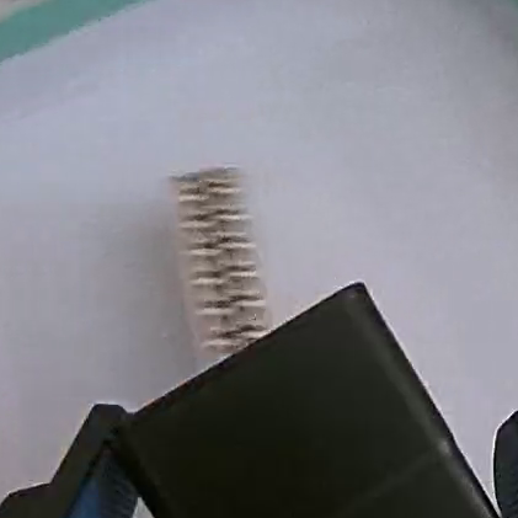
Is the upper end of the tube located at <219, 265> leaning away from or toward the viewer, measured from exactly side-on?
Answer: Away.
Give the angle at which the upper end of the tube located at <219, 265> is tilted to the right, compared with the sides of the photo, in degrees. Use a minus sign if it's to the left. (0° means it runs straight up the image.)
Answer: -9
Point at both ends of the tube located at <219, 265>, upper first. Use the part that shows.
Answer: <205, 169> and <234, 360>
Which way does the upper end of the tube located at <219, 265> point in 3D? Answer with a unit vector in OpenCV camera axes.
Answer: (-0.16, -0.89, 0.42)
